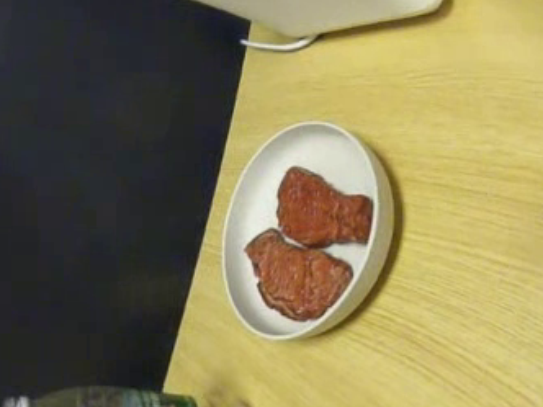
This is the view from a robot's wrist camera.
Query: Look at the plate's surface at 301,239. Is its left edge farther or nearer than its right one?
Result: Farther
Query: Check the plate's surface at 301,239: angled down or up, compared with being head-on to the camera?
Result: Up
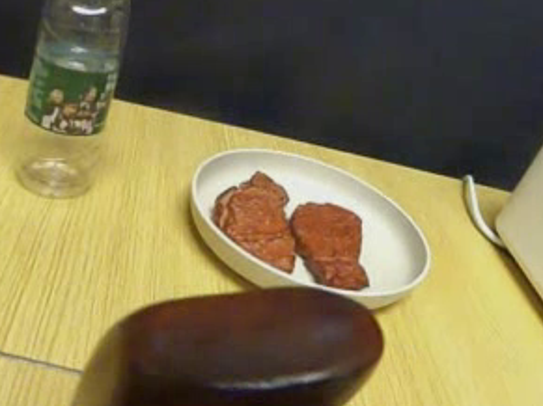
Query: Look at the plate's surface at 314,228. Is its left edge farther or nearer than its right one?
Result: Nearer
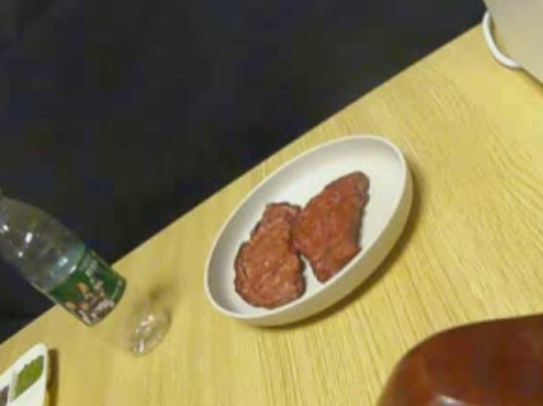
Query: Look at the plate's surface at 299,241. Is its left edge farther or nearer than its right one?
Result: Farther
